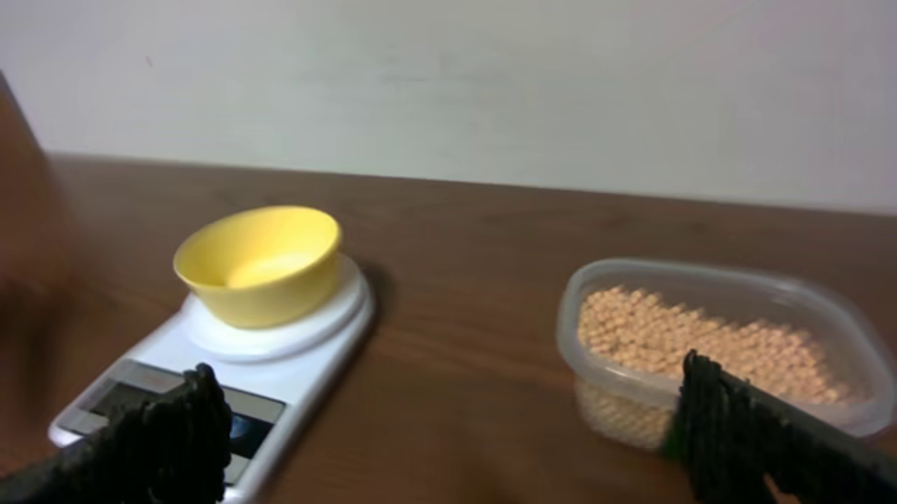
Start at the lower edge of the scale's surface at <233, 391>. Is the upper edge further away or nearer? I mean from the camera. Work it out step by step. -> Normal (right, down, forward): [-0.06, -0.80, -0.60]
Result: further away
